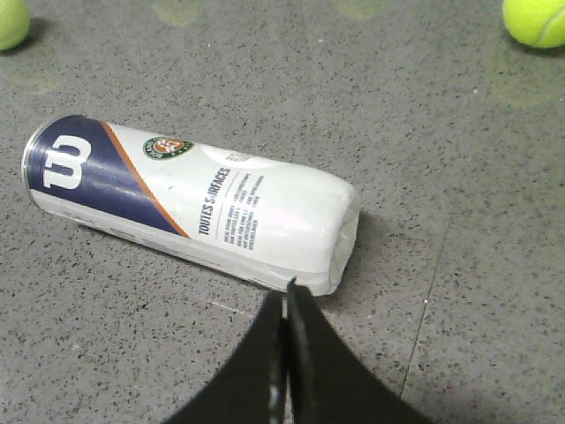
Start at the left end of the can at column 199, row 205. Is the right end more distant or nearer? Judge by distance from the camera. nearer
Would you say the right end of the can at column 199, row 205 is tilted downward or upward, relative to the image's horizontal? down
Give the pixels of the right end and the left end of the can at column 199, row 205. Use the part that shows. column 351, row 252 and column 24, row 151
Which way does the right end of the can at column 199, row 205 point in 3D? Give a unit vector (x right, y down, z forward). (0.91, 0.27, -0.31)
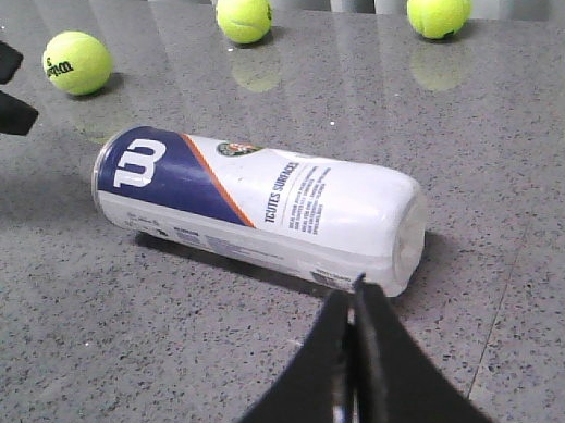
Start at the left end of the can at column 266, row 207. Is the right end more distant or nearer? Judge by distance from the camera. nearer
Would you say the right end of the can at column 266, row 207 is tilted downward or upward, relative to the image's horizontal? down
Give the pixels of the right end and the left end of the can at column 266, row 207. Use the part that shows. column 424, row 242 and column 93, row 169
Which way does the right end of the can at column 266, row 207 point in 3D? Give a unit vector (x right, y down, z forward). (0.85, 0.19, -0.49)
